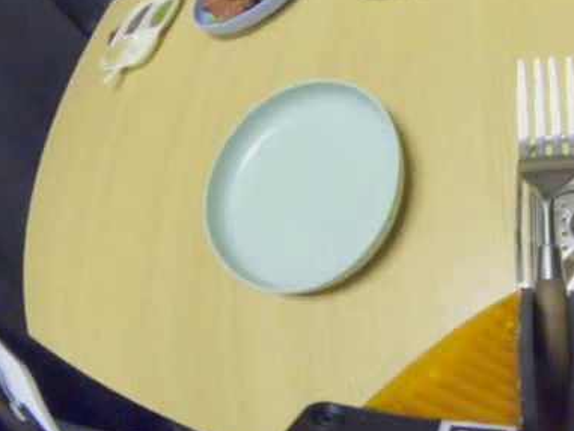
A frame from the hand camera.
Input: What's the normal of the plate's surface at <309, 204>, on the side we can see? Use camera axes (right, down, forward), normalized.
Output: (-0.59, -0.31, -0.74)
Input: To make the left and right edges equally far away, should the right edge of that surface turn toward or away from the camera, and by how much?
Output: turn it away from the camera by 36°
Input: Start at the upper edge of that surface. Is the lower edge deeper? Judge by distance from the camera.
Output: no
